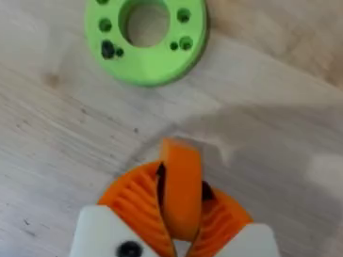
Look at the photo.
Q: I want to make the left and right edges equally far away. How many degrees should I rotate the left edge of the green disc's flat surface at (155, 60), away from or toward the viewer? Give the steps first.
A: Normal (right, down, forward): x=-0.12, y=0.02, z=-0.99
Result: Turn it 10 degrees toward the viewer.
